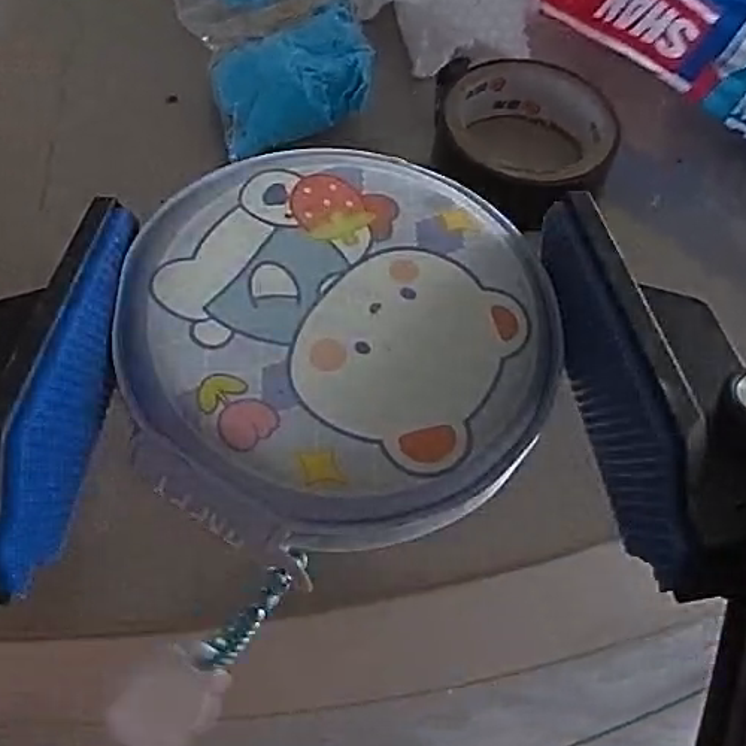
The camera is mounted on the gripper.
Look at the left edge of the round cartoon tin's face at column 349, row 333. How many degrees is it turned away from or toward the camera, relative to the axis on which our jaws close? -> toward by 2 degrees
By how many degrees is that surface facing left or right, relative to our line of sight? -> right by 3 degrees
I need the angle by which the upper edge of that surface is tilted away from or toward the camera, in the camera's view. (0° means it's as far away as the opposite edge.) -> away by 28 degrees
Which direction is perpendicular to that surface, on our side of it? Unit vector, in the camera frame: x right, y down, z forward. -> [0.07, -0.43, -0.90]
